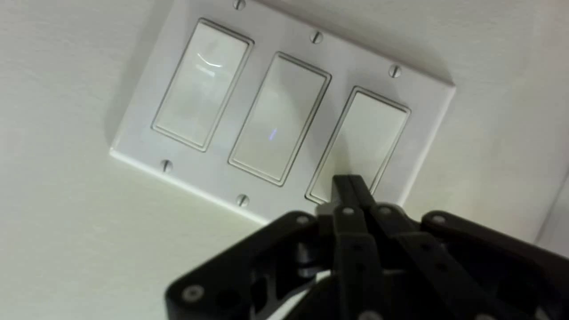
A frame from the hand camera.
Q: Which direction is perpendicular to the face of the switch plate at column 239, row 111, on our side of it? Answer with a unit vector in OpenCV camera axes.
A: [-0.02, 0.01, -1.00]
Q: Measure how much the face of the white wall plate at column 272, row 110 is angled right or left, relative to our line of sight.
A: 3 degrees left
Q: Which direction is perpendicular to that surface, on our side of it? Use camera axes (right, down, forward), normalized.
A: [-0.02, 0.01, -1.00]
